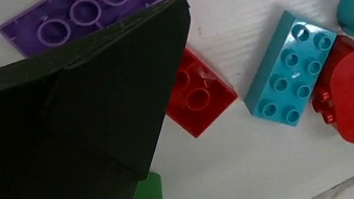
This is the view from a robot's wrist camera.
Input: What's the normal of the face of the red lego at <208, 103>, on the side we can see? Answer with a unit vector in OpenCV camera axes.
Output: (0.11, 0.44, -0.89)
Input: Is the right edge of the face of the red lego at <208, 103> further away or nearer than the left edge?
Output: further away
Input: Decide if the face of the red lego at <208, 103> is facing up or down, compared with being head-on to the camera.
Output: down
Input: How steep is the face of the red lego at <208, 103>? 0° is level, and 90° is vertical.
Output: 2 degrees
